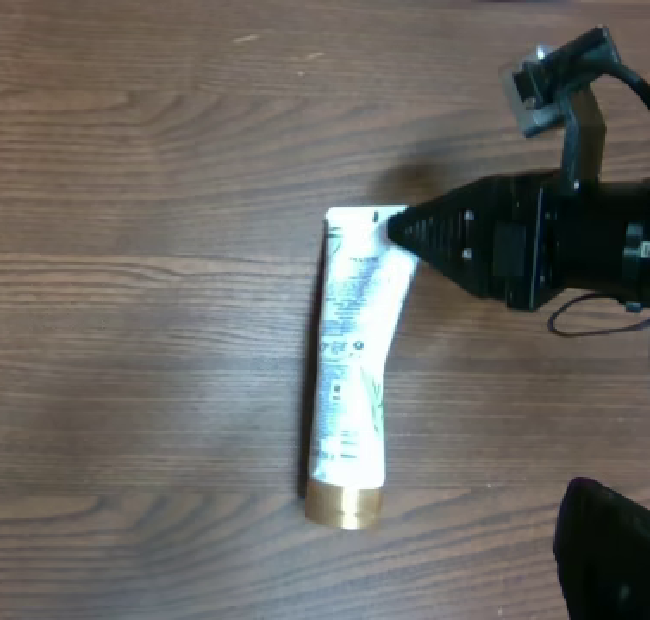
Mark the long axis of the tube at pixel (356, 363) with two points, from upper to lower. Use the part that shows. (371, 204) and (339, 527)
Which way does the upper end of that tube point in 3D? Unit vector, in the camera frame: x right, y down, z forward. (0.11, -0.98, 0.19)
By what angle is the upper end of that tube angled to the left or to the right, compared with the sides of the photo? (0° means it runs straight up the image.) Right by 6 deg
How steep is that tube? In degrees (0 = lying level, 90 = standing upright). 2 deg
